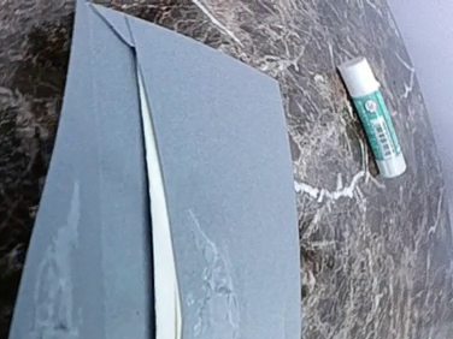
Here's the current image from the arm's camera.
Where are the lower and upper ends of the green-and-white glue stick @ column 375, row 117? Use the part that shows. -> column 395, row 176 and column 350, row 60
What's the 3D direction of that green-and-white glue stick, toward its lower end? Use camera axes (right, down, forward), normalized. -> (0.45, 0.86, 0.26)
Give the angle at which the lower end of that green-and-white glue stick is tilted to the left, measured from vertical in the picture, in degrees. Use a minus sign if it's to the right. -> -21
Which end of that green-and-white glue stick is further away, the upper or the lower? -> lower
